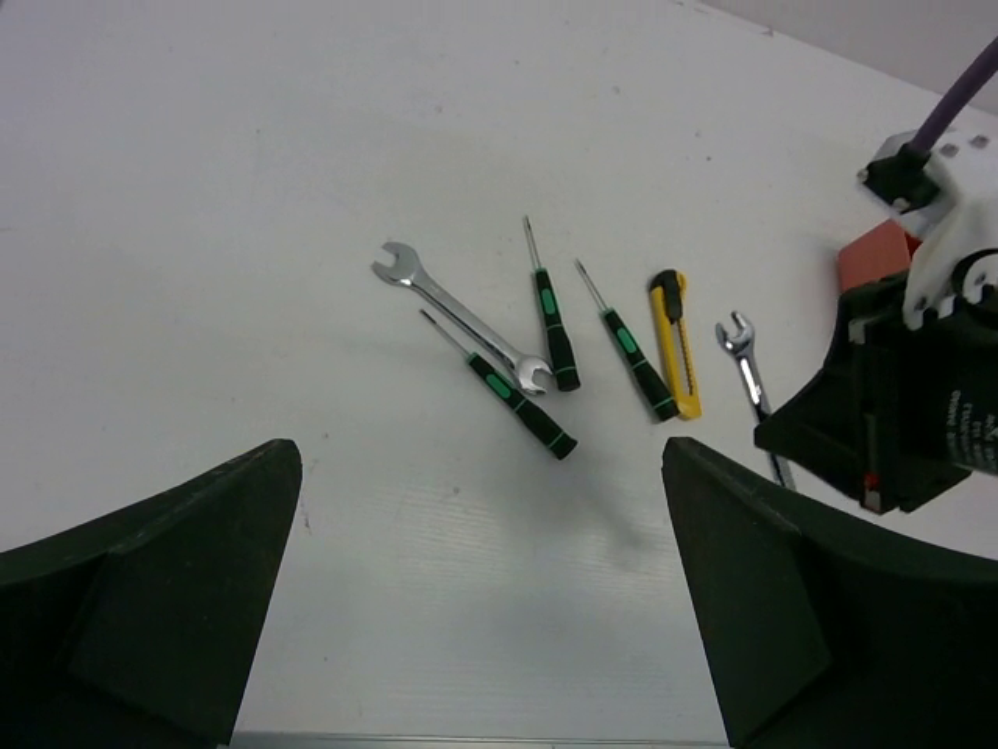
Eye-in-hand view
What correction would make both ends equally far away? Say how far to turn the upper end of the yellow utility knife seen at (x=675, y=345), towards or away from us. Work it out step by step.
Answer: Ends: upper (x=660, y=271); lower (x=689, y=419)
Axis, lower to upper (right, down, forward): [-0.13, -0.96, 0.23]
Result: Turn it 13° towards us
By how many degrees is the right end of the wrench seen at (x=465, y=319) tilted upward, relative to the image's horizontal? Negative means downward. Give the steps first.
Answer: Ends: right (x=547, y=387); left (x=380, y=248)
Result: -40
